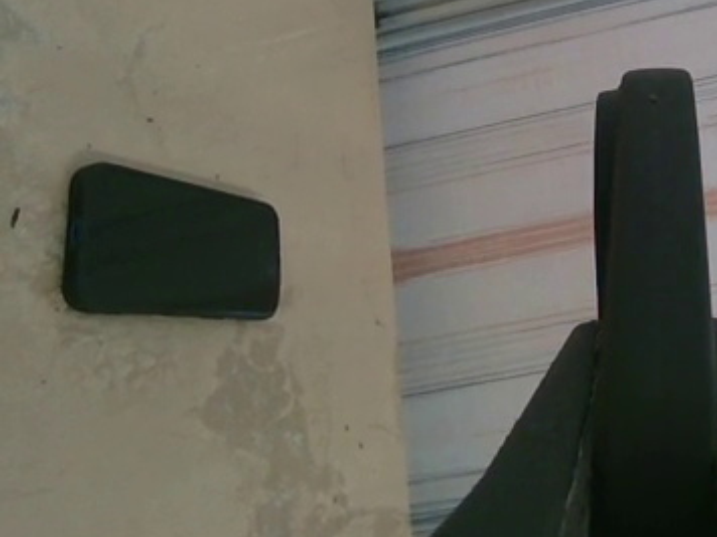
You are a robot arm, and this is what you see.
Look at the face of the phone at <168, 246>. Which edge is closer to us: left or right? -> left
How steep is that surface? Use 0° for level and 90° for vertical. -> 2 degrees
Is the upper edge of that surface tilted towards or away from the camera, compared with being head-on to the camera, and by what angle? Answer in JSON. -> {"direction": "away", "degrees": 11}
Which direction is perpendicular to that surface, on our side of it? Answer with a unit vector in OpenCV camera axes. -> (0.85, -0.13, -0.51)
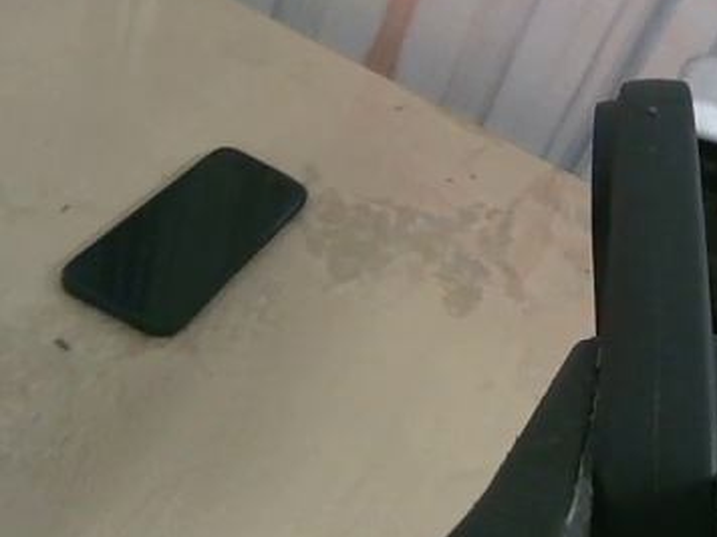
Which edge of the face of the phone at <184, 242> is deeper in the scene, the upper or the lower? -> upper
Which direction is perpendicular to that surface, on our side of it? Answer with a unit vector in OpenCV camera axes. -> (0.24, -0.61, -0.75)
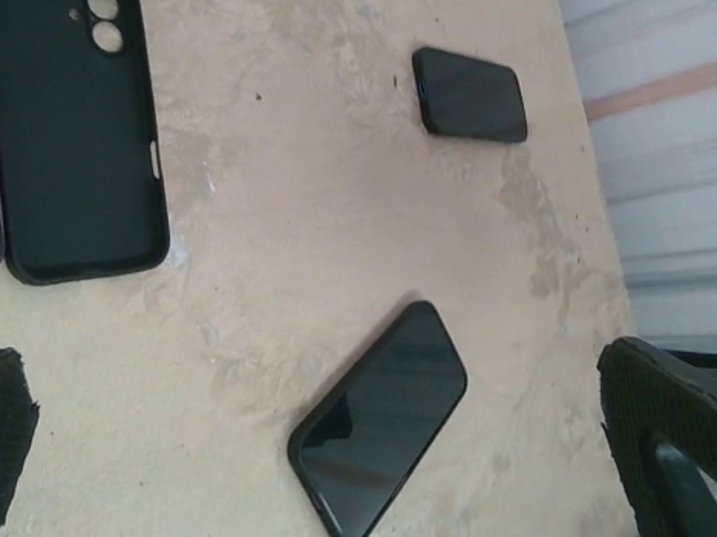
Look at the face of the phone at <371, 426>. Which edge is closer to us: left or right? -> left
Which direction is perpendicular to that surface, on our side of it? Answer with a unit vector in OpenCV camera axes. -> (0.72, -0.12, -0.68)
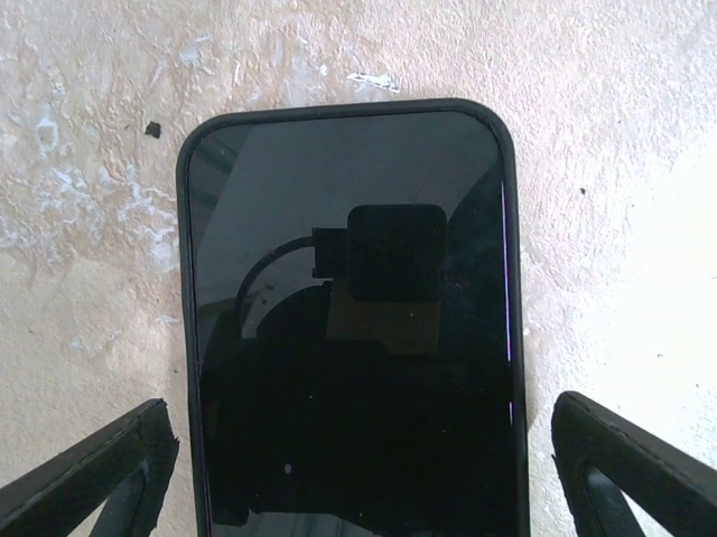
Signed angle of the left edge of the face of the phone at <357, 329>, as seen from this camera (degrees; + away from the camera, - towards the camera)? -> 3
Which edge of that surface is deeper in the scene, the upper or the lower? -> lower
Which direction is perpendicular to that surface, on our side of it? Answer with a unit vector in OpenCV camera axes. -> (-0.05, 0.08, -1.00)
